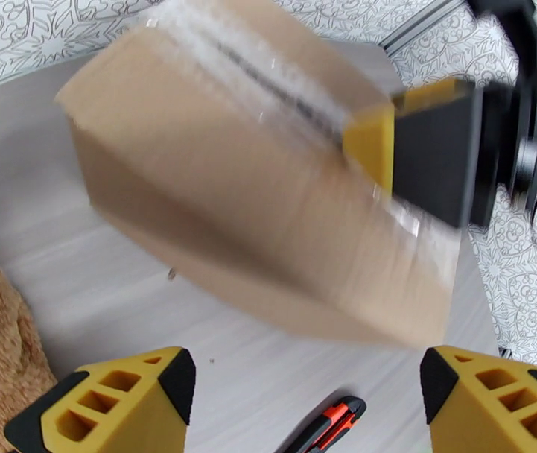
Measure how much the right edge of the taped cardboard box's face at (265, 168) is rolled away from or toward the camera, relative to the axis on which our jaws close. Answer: away by 32°
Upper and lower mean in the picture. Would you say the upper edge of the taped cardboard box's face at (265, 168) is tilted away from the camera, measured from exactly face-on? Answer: yes
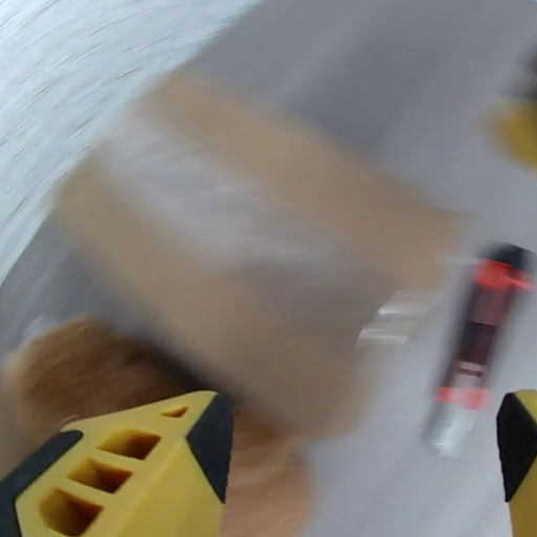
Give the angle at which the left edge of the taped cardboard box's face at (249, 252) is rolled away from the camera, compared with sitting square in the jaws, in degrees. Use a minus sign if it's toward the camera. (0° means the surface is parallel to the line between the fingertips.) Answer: 3
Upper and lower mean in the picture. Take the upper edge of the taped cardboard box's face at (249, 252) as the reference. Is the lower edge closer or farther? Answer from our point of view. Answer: closer
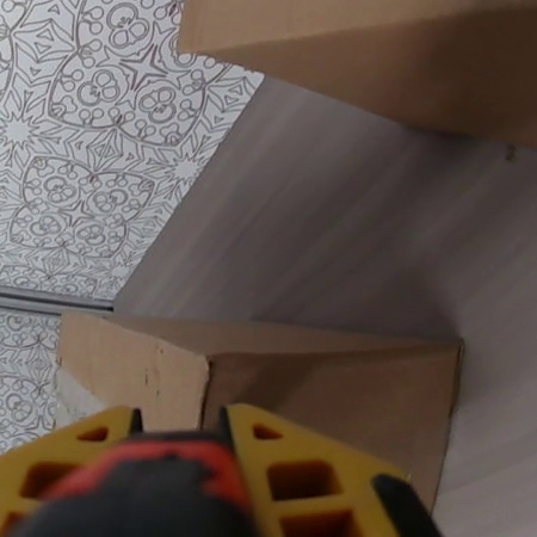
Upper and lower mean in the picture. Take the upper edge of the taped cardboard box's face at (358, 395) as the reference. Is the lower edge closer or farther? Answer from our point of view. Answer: farther
